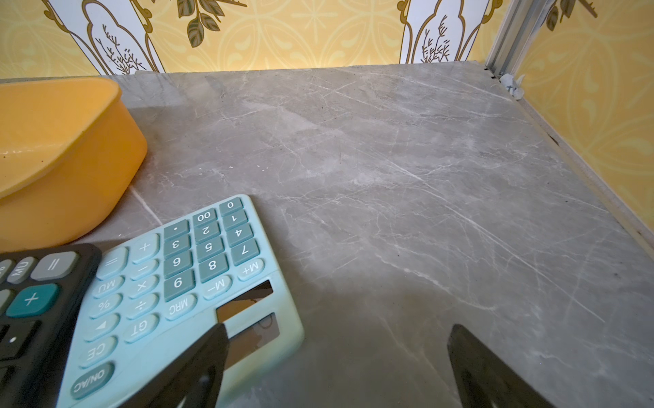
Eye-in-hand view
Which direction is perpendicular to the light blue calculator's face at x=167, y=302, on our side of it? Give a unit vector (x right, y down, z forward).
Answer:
(-0.06, -0.69, -0.72)
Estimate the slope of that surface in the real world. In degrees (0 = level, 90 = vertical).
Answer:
4 degrees
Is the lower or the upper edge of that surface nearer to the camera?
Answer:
Lower
